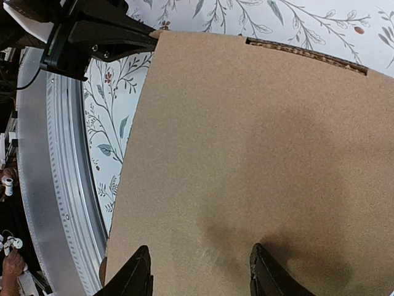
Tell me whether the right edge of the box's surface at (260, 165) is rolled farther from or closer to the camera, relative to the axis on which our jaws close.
closer to the camera
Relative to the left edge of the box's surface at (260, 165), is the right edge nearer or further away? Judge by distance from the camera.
nearer
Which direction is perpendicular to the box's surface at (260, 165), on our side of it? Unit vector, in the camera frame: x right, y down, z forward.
x=-0.51, y=-0.01, z=-0.86
